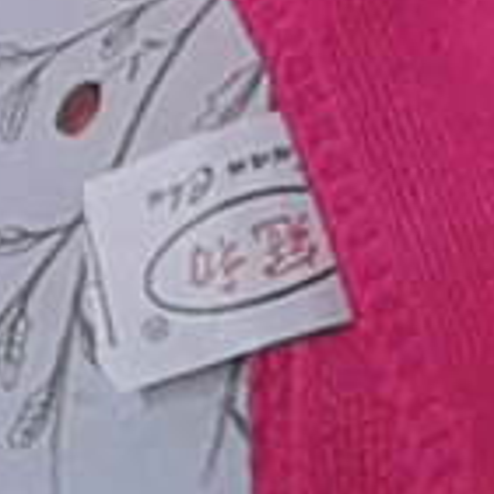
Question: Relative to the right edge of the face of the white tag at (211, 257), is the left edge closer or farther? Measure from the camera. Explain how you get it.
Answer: Normal (right, down, forward): (-0.23, -0.48, -0.84)
Result: Farther

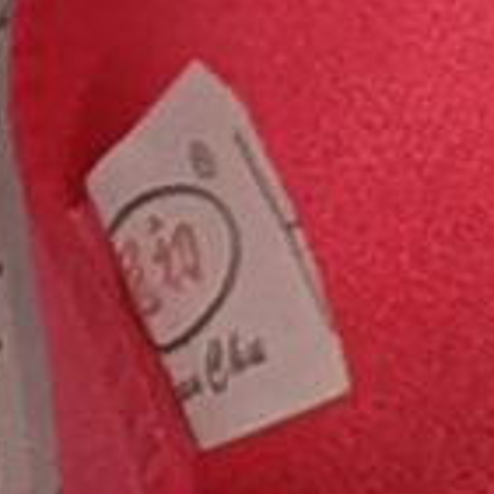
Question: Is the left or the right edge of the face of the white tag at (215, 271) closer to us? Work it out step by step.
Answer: Normal (right, down, forward): (-0.32, 0.13, -0.94)
Result: The right edge

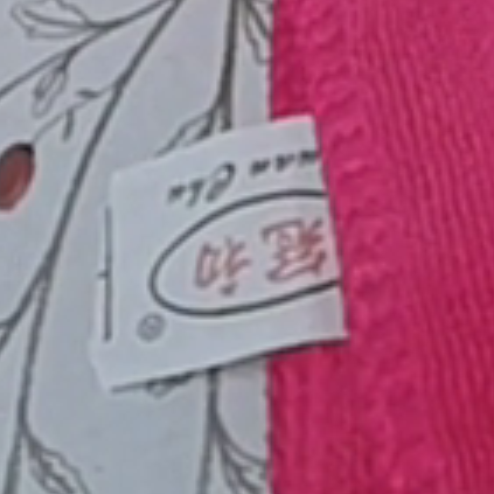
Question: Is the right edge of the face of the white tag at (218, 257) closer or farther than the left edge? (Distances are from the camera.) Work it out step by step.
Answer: Normal (right, down, forward): (-0.31, -0.40, -0.86)
Result: Closer

